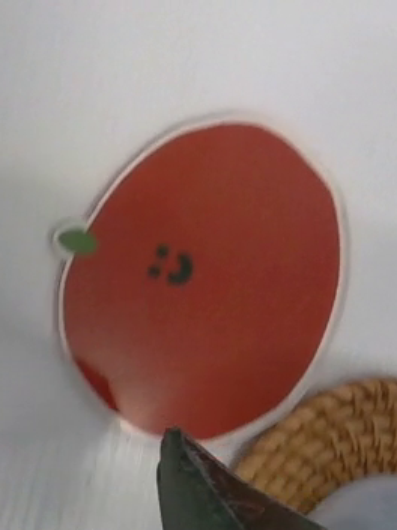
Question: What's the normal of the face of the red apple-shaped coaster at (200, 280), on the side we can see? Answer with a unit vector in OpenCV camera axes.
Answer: (0.44, 0.04, -0.90)

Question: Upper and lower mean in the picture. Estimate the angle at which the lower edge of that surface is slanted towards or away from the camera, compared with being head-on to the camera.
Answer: away from the camera by 4 deg

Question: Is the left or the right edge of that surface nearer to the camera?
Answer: the left edge

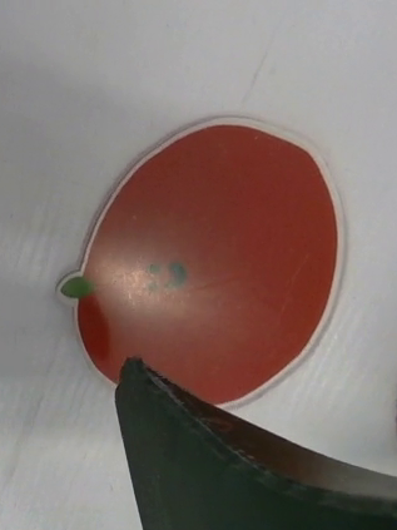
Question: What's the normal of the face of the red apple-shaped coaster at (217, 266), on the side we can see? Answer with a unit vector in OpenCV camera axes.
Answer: (0.37, 0.25, -0.90)

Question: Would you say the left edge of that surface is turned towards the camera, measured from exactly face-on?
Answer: yes

